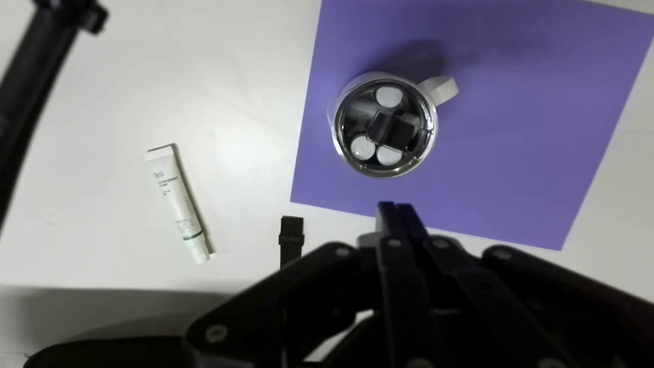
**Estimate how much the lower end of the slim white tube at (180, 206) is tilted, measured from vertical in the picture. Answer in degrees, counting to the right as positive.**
23

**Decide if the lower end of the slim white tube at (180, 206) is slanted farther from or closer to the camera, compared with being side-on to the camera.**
Farther

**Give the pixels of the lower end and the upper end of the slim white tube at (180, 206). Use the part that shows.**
(204, 261) and (155, 148)

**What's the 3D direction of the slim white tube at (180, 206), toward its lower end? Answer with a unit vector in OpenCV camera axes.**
x=0.29, y=0.92, z=0.25

